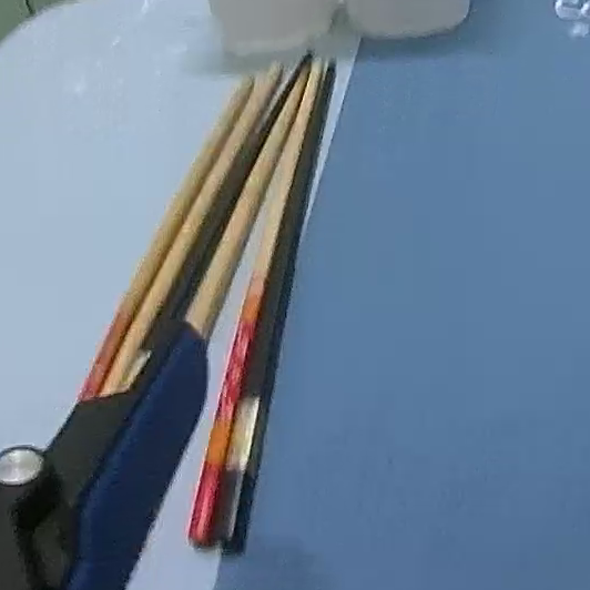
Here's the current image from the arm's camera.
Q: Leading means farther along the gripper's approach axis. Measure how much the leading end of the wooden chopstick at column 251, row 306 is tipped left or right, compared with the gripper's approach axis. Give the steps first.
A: Ends: upper column 318, row 65; lower column 197, row 546
Axis, lower to upper (right, down, forward): x=0.15, y=-0.72, z=0.68
Fingers: x=0.16, y=-0.44, z=0.88
Result: right by 1 degree
